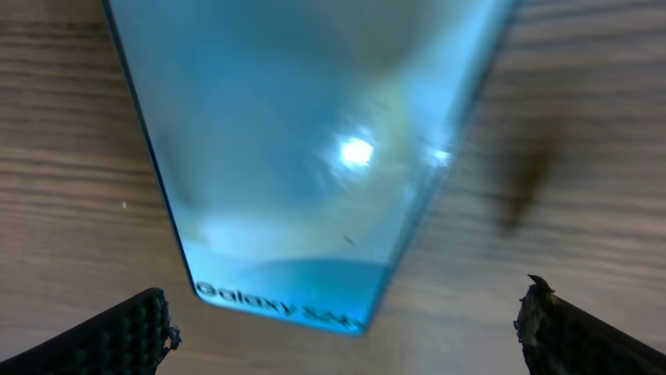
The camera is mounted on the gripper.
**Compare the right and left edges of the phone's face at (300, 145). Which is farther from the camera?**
left

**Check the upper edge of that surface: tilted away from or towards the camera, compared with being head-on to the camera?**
towards

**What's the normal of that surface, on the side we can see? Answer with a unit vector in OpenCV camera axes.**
x=-0.17, y=0.66, z=-0.73

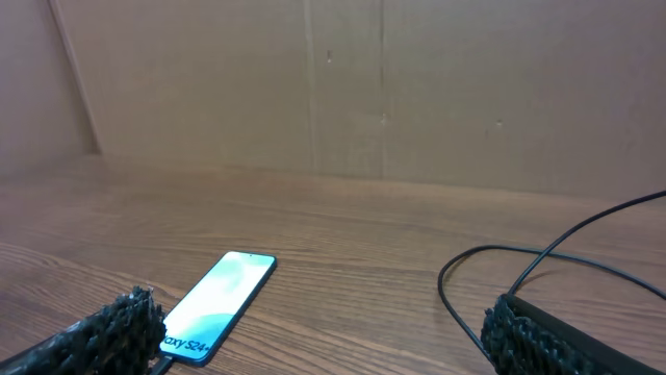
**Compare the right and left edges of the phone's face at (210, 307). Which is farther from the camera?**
left

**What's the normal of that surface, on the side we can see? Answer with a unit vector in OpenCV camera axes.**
x=-0.07, y=-0.91, z=-0.42

